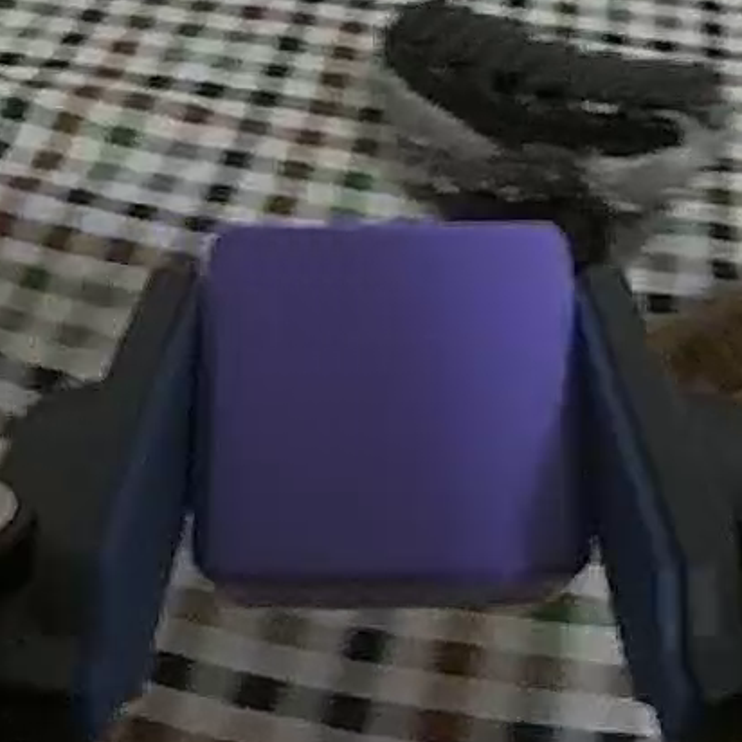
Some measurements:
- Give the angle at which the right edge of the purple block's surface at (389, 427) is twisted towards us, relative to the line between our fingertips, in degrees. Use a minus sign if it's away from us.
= 0
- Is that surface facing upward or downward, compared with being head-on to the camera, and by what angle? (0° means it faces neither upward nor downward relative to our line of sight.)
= Upward by 12°.
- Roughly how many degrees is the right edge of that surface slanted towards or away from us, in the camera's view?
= Away from us by 1°.
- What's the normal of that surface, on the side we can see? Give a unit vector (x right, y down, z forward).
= x=0.01, y=-0.26, z=-0.97
